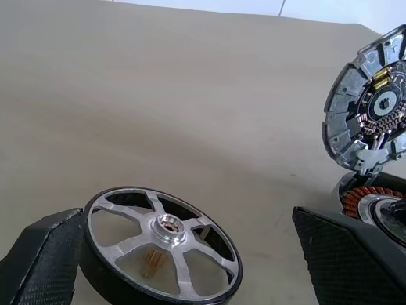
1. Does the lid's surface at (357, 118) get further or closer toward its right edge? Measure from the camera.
further
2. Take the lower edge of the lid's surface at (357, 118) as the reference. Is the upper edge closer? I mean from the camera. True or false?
true
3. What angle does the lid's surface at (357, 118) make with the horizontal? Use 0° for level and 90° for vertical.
68°
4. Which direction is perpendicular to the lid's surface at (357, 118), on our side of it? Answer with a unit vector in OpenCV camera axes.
x=0.37, y=0.26, z=-0.89
